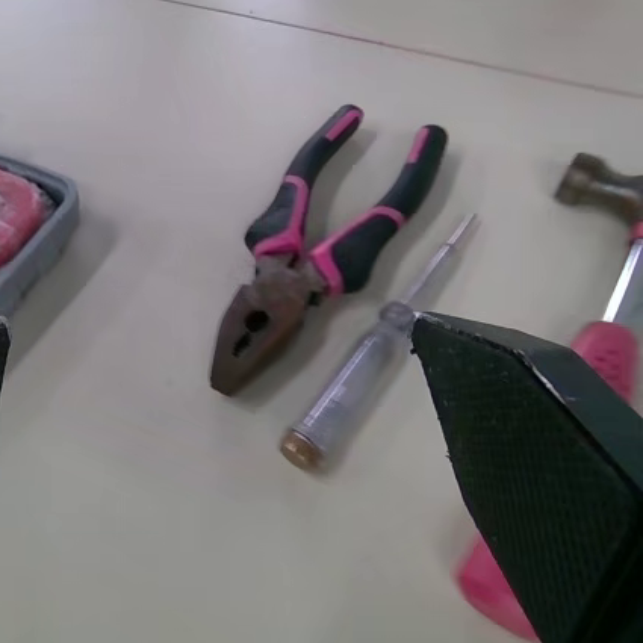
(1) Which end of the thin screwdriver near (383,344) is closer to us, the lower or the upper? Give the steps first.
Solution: Ends: lower (296,466); upper (473,214)
Axis, upper to lower (right, down, forward): (-0.52, 0.67, -0.53)
Result: Lower.
